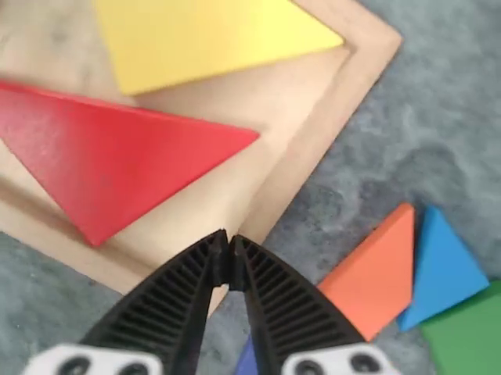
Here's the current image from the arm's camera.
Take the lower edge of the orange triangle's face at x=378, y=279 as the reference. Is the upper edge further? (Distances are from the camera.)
Nope

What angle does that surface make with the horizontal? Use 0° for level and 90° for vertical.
2 deg

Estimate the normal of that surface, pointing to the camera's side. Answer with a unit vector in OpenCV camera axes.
x=-0.06, y=0.24, z=-0.97

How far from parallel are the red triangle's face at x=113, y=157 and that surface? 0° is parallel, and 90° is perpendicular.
4 deg

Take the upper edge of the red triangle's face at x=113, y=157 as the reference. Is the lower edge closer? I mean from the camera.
Nope

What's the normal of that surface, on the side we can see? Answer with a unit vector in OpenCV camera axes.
x=-0.02, y=0.29, z=-0.96

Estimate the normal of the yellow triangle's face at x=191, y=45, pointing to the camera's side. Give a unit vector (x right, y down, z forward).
x=-0.02, y=0.30, z=-0.95

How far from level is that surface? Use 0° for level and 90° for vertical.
3 deg

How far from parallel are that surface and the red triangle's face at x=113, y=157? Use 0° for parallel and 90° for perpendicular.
1 deg

